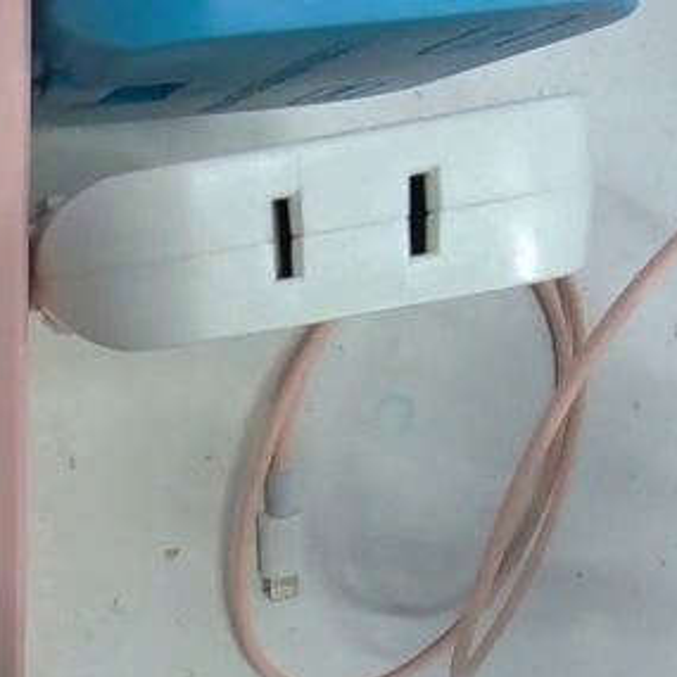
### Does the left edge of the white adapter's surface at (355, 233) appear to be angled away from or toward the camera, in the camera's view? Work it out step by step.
Normal (right, down, forward): x=0.47, y=0.12, z=-0.87
Result: Toward the camera.

